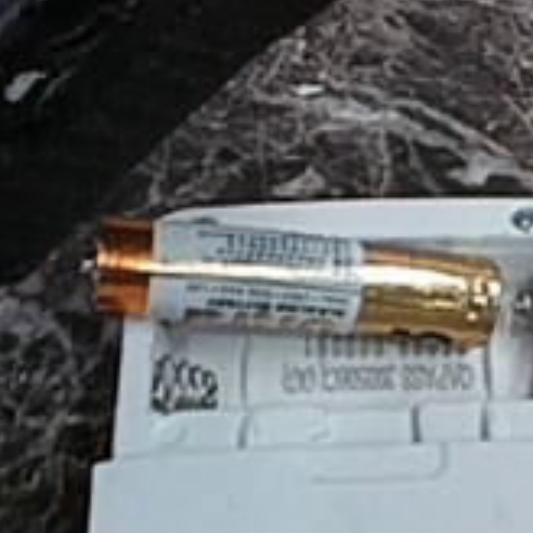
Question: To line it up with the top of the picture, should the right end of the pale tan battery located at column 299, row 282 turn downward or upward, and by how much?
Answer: Turn it 5 degrees up.

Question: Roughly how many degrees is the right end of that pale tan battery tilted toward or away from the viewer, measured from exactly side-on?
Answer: 5 degrees away.

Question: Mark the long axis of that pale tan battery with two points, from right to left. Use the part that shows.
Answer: column 502, row 303 and column 94, row 270

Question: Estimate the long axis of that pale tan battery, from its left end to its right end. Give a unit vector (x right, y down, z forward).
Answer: (0.99, 0.08, 0.06)

